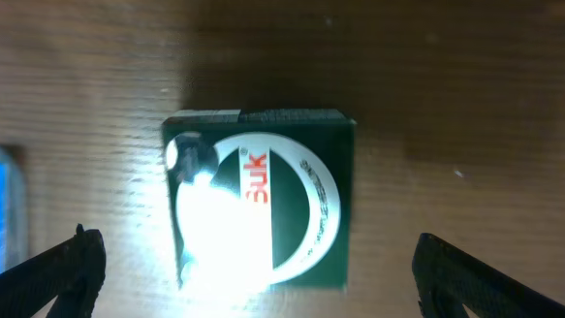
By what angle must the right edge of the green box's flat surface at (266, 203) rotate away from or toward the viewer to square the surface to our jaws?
Turn it away from the viewer by 3 degrees
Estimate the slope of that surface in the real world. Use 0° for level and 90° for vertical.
2 degrees
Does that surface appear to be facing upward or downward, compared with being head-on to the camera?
Down
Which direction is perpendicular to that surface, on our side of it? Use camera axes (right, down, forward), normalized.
(0.01, 0.32, -0.95)
